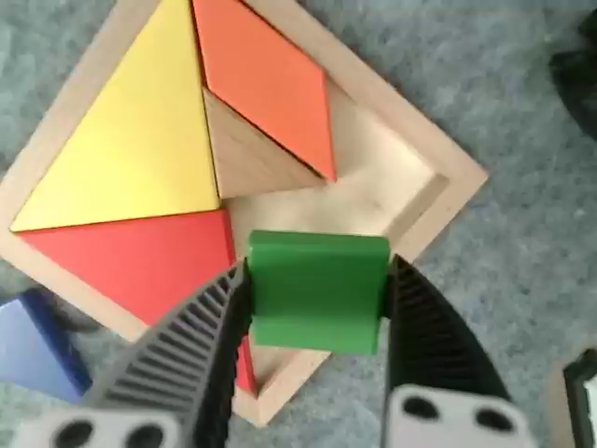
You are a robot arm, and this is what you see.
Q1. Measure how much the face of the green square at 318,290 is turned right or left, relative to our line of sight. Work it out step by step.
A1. Normal (right, down, forward): [-0.10, 0.37, -0.92]
Result: left by 4 deg

